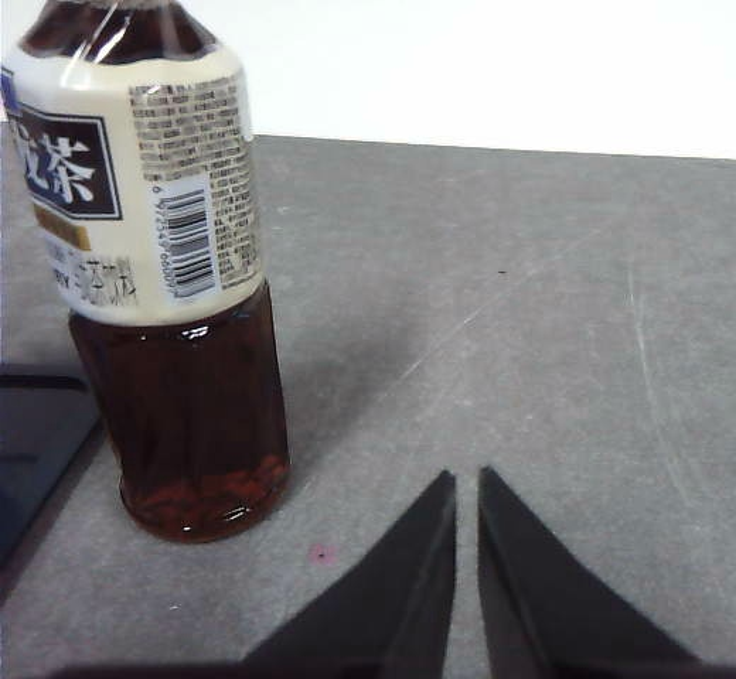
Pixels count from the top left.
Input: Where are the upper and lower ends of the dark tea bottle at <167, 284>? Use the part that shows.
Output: <104, 0> and <224, 535>
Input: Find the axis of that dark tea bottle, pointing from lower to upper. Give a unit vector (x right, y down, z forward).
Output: [-0.03, -0.83, -0.56]
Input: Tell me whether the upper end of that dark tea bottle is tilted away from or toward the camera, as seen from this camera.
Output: toward
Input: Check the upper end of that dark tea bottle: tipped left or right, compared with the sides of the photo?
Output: left
